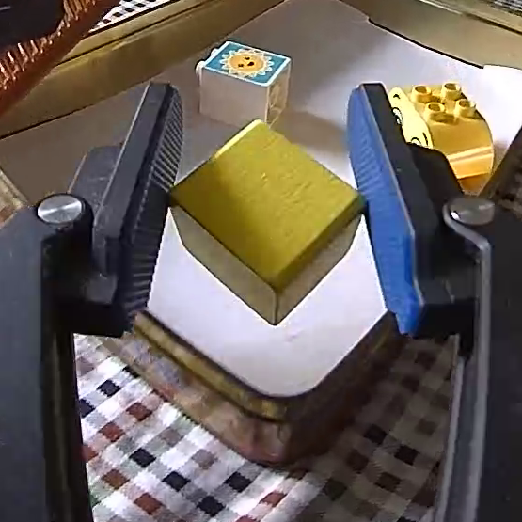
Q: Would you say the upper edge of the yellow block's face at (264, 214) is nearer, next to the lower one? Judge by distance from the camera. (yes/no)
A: no
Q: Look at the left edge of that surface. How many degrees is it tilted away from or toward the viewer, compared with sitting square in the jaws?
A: 0 degrees
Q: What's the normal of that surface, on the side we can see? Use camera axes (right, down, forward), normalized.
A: x=0.00, y=-0.29, z=-0.96
